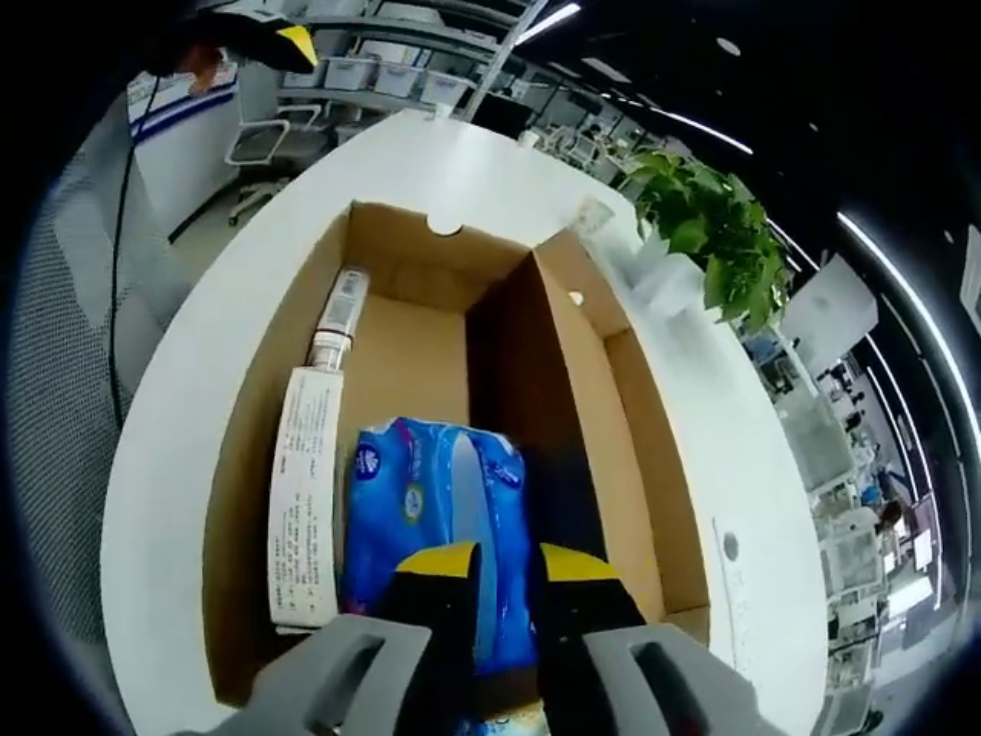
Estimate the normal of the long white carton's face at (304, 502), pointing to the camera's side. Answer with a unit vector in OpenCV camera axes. (0.42, -0.59, -0.69)
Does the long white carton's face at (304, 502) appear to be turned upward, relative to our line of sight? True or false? true
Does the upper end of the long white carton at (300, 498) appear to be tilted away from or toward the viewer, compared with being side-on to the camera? away
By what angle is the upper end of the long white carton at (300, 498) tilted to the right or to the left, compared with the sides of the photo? right by 4 deg
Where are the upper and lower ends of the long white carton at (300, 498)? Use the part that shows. (320, 369) and (303, 628)
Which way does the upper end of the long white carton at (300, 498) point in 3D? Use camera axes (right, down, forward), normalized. (-0.12, -0.79, 0.60)
